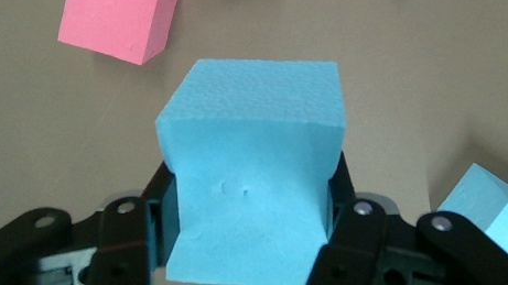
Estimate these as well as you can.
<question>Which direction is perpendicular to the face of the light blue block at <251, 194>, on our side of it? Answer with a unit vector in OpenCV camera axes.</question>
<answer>[-0.10, 0.42, -0.90]</answer>
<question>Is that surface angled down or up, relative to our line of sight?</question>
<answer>down</answer>
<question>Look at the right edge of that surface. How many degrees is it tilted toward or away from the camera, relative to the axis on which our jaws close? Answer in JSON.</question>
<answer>{"direction": "toward", "degrees": 2}</answer>
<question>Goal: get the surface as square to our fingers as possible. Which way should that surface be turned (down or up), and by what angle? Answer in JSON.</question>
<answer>{"turn": "up", "degrees": 4}</answer>
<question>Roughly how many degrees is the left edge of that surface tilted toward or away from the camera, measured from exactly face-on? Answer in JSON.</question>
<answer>{"direction": "away", "degrees": 7}</answer>
